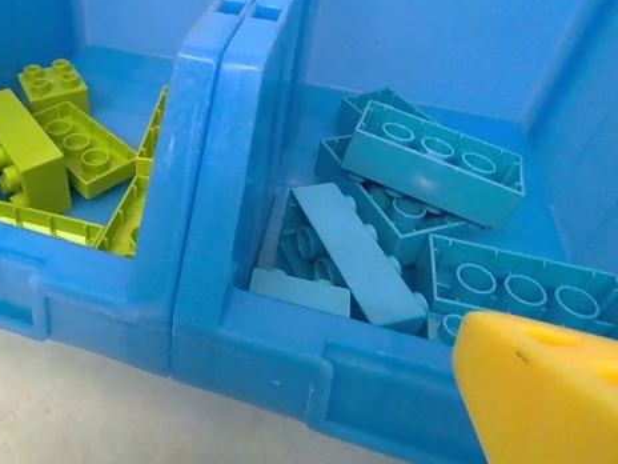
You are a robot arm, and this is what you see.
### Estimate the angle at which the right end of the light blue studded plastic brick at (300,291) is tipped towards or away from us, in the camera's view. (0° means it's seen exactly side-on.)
away by 5°

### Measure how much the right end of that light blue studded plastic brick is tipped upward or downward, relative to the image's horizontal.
down by 14°

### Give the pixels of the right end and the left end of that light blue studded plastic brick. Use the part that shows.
(351,304) and (251,278)

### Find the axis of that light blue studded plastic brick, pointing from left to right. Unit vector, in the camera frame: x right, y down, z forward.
x=0.97, y=0.22, z=0.09

